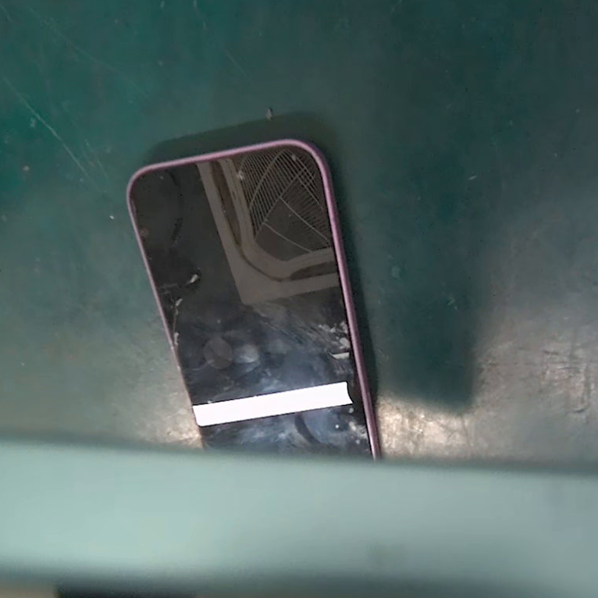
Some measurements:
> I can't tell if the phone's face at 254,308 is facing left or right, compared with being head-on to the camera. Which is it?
left
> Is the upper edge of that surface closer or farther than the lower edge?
closer
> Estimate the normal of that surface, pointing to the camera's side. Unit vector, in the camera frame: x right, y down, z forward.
[-0.28, 0.32, -0.90]
